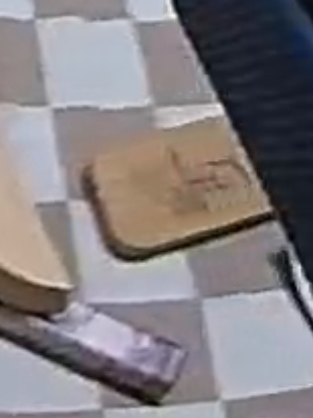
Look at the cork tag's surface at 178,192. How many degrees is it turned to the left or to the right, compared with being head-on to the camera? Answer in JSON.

{"direction": "right", "degrees": 21}

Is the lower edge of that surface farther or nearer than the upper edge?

nearer

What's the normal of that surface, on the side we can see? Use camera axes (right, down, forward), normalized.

[0.31, -0.39, -0.87]

